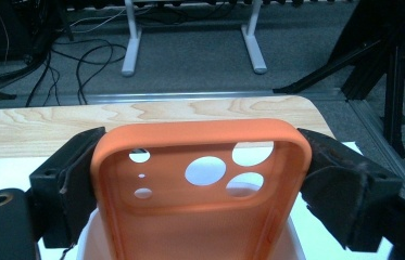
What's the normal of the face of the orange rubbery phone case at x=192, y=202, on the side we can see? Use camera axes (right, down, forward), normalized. (0.17, 0.48, -0.86)
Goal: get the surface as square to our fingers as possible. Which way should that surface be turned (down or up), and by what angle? Turn it up by 11°.
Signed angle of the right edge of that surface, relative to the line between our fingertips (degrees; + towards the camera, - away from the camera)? -3
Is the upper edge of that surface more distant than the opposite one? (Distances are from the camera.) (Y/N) N
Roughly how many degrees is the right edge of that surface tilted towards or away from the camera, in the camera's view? Away by 10°.
